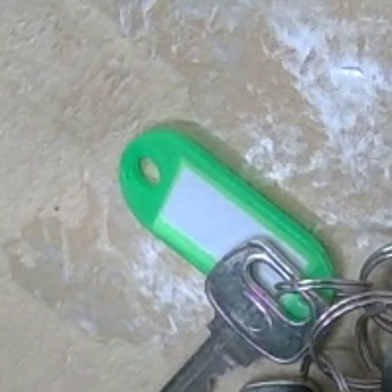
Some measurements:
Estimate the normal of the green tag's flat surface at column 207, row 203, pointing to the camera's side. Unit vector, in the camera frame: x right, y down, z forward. (-0.48, 0.26, -0.84)
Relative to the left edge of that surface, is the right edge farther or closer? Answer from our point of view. Closer
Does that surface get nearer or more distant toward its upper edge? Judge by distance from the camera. Nearer
